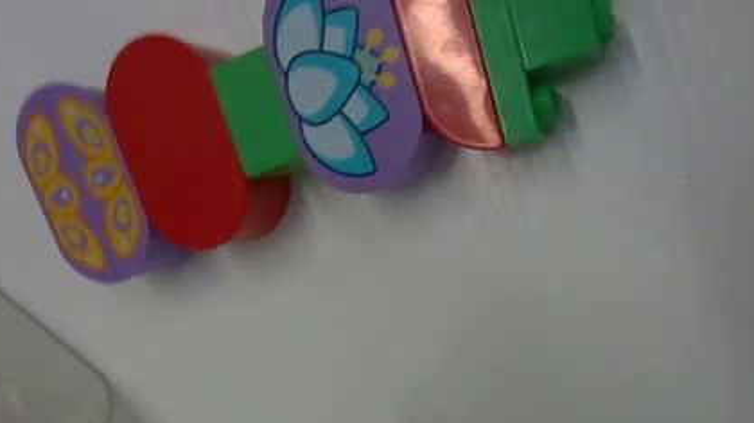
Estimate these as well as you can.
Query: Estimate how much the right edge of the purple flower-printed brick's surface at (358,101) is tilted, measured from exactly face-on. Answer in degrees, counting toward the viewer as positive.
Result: 18
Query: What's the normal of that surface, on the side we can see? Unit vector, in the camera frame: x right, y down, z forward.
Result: [-0.29, 0.07, -0.95]
